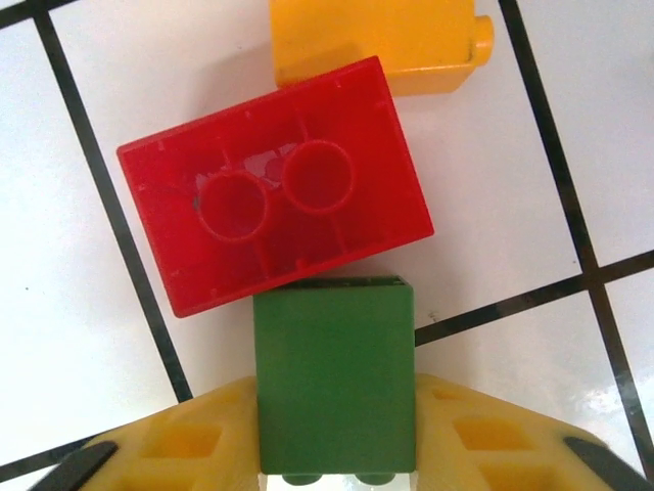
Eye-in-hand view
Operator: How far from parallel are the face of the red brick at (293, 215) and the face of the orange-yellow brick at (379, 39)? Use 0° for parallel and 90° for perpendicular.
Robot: 1 deg
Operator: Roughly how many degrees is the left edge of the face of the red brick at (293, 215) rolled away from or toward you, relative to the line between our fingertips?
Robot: Away from me by 2 deg
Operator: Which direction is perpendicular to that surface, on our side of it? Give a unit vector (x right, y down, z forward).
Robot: x=-0.04, y=0.05, z=-1.00
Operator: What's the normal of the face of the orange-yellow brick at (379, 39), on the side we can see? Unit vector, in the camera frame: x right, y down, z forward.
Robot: x=-0.04, y=0.03, z=-1.00
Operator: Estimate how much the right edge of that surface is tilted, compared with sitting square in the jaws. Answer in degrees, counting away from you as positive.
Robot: -1
